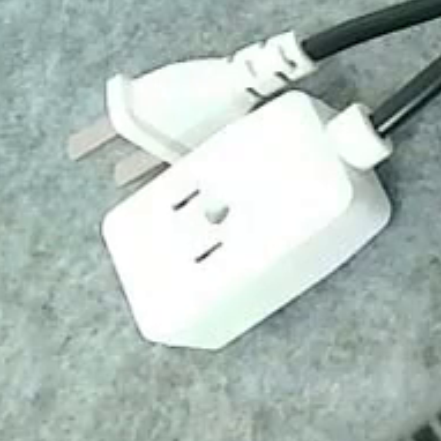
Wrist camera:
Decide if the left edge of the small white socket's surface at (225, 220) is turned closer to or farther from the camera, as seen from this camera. farther from the camera
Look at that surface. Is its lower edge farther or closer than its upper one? closer
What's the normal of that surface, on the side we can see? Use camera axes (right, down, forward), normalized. x=-0.58, y=-0.20, z=-0.79
